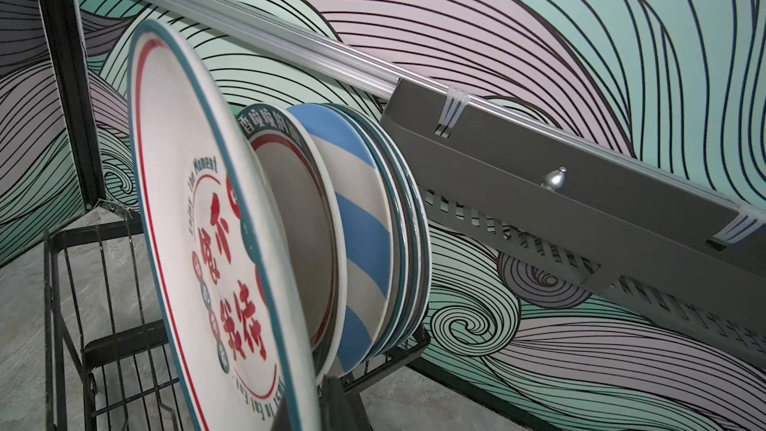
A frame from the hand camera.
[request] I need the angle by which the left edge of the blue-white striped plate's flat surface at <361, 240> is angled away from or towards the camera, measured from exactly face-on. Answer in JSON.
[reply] {"direction": "away", "degrees": 38}
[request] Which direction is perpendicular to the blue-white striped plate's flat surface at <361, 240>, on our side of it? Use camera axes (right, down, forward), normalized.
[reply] [-0.55, 0.03, -0.83]
